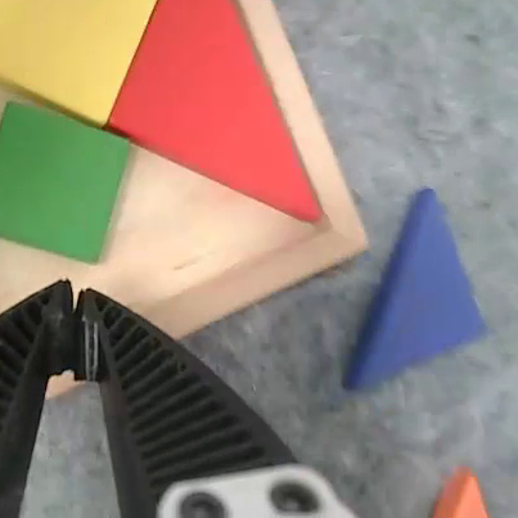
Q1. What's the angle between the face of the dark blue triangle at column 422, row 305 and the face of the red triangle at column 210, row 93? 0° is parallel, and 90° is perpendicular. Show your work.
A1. Normal (right, down, forward): (0.40, -0.06, -0.91)
Other normal: (0.44, -0.03, -0.90)
Result: 3 deg

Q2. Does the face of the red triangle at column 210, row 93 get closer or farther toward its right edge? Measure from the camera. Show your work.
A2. Normal (right, down, forward): (0.44, -0.03, -0.90)
Result: farther

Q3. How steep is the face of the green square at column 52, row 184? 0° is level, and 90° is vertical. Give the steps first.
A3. Normal (right, down, forward): (0.43, -0.02, -0.90)
Up: (0.43, -0.04, -0.90)
Result: 1 deg

